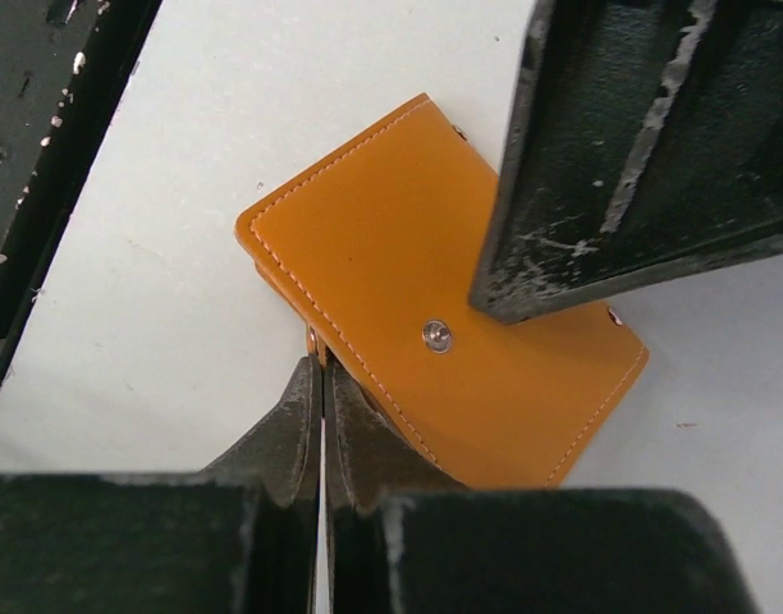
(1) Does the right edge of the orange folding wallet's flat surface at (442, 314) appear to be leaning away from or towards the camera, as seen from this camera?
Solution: Away from the camera
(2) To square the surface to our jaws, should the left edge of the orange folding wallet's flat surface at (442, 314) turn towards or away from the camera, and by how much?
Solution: Turn it away from the camera by 21 degrees
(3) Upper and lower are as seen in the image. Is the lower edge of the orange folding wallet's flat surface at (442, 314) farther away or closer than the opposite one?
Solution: Closer
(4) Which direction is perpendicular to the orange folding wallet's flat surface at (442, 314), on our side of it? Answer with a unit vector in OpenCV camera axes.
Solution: [0.46, -0.25, -0.85]
